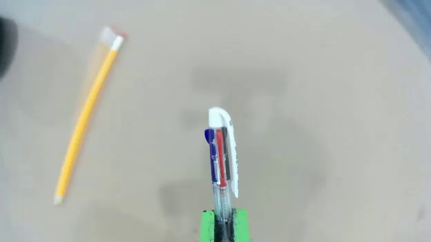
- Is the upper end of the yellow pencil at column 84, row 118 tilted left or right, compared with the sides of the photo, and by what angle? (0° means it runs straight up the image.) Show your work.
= Ends: upper column 121, row 34; lower column 58, row 205
Result: 20 degrees right
